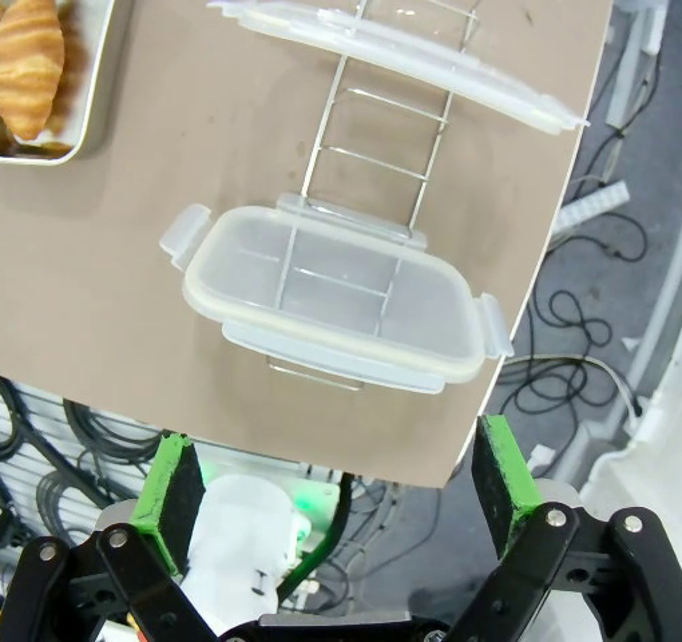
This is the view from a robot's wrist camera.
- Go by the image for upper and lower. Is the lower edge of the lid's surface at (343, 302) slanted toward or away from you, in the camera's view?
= toward me
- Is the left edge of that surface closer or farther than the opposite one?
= closer
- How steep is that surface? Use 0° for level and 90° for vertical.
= 76 degrees
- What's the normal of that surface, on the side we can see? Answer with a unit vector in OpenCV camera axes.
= x=0.28, y=-0.80, z=-0.53
